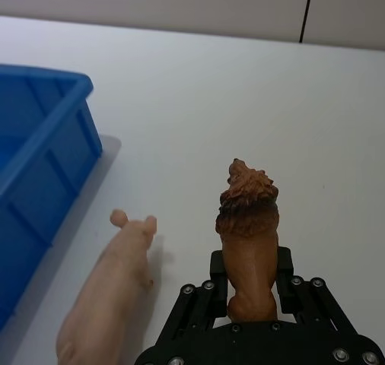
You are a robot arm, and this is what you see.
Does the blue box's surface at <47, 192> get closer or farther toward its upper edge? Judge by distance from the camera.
closer

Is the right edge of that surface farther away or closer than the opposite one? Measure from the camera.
farther away

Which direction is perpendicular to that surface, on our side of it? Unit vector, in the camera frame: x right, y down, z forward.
(0.98, 0.16, -0.09)

